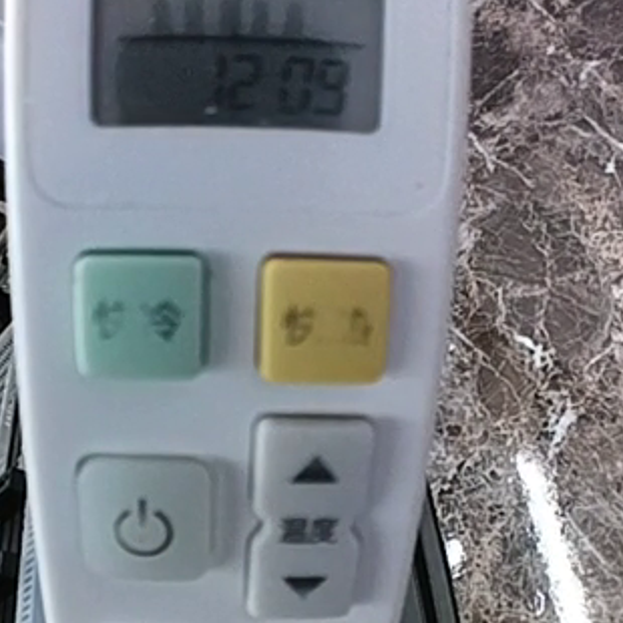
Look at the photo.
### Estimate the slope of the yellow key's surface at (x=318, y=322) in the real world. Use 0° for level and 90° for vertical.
65 degrees

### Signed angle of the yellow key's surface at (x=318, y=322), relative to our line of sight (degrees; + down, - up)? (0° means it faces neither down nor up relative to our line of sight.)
13

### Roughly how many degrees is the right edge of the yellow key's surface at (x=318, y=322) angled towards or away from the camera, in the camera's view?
6 degrees away

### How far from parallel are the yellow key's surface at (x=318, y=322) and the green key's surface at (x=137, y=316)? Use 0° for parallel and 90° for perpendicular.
1 degree

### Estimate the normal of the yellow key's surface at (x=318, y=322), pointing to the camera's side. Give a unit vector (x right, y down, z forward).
x=0.10, y=0.20, z=-0.97

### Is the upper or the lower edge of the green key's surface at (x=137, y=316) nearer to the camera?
Upper

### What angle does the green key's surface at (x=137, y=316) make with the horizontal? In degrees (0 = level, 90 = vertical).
66 degrees

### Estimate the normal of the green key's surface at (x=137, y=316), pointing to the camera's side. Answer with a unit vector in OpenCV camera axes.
x=0.11, y=0.21, z=-0.97

